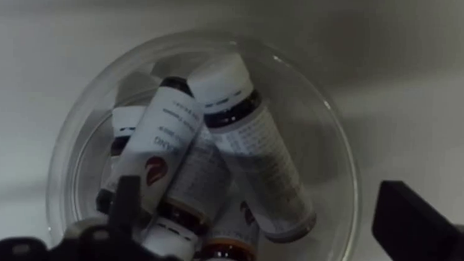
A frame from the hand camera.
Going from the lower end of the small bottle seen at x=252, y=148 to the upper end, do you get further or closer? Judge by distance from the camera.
Closer

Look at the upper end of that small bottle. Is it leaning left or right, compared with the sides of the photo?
Left

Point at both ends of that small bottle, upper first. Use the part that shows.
x=208, y=60 and x=296, y=239

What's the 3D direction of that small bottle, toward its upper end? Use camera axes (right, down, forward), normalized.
(-0.43, -0.86, -0.28)

